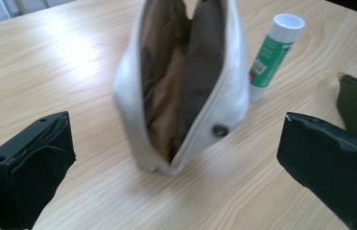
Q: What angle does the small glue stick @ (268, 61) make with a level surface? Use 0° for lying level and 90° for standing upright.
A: 88 degrees
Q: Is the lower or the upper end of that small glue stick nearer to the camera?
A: the upper end
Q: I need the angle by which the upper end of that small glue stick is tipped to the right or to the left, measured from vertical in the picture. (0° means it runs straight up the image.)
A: 26 degrees to the right
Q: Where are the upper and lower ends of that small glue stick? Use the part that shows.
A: (291, 14) and (249, 101)
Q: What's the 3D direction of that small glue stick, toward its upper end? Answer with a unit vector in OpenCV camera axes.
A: (0.06, -0.62, -0.78)
